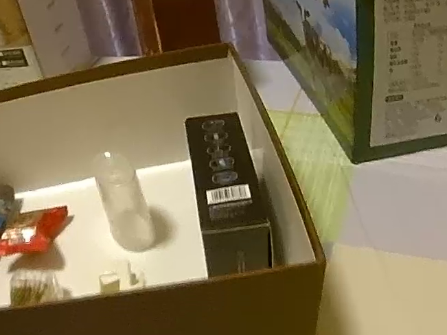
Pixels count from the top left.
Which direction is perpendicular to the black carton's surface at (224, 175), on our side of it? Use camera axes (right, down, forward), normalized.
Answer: x=-0.12, y=-0.76, z=-0.64
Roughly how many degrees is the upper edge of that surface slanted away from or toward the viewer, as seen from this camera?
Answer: Away by 49 deg
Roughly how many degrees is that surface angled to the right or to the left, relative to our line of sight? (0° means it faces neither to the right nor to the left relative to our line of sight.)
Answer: Left by 10 deg
